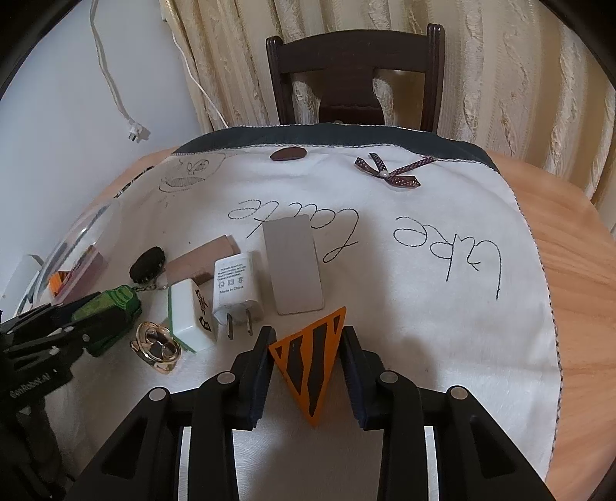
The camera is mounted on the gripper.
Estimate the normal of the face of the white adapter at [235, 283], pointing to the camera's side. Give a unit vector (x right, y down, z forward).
x=-0.13, y=-0.70, z=-0.70
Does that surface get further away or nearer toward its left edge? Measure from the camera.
further away
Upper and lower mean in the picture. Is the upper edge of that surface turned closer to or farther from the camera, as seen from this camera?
farther from the camera
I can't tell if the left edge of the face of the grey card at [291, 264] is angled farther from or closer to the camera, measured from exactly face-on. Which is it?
farther from the camera
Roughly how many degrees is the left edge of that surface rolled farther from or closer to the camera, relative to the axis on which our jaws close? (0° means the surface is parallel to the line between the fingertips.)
5° farther from the camera
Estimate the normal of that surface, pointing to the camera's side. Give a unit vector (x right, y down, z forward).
x=-0.08, y=-0.02, z=-1.00
